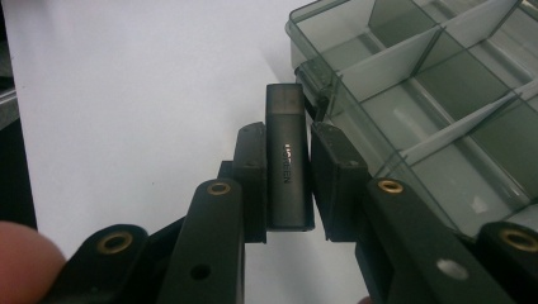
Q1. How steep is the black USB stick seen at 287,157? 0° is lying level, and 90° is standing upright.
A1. 5 deg.

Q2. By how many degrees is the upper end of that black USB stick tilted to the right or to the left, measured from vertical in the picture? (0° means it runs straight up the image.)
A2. 5 deg to the left.

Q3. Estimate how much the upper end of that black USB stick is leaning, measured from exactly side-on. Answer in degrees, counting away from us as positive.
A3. 29

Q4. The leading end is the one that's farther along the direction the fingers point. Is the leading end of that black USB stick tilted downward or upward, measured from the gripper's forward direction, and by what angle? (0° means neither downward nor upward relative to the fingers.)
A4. 45 deg upward.

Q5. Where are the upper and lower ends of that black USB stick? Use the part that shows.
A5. 280,84 and 294,230

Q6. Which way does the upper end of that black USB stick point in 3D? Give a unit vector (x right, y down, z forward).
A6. x=-0.05, y=-0.88, z=0.47

